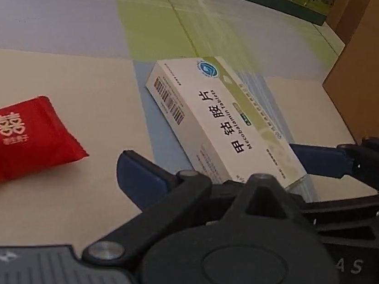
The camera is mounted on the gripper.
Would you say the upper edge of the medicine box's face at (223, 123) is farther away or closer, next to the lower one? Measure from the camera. Farther away.
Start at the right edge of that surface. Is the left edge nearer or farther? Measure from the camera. Nearer.
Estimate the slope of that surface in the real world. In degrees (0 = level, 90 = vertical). 5°.
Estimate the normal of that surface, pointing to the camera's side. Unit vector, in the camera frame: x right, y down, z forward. x=0.38, y=-0.60, z=-0.70
